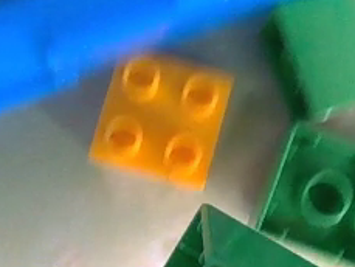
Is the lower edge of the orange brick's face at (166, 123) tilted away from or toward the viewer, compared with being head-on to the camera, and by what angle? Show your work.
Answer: Normal (right, down, forward): x=0.03, y=-0.03, z=-1.00
Result: 3° toward the viewer.
